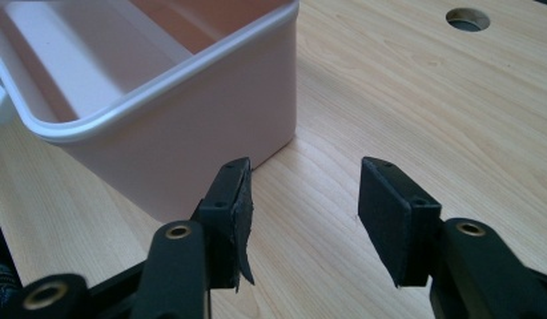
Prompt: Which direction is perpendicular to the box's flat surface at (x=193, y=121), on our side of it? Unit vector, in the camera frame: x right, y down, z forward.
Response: (0.65, 0.63, -0.42)

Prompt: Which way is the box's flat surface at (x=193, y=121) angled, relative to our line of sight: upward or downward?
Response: Down

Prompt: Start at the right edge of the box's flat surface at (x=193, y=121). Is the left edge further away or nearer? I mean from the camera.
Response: Nearer

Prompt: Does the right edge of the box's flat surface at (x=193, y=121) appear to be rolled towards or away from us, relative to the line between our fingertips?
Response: Away

